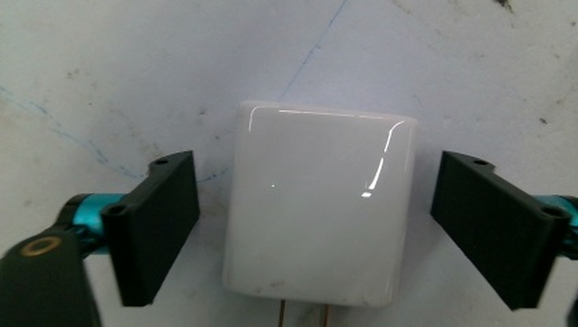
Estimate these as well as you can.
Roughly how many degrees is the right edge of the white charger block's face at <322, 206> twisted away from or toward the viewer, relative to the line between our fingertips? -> 2 degrees toward.
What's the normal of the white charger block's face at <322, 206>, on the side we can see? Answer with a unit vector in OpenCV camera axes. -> (-0.04, 0.05, -1.00)
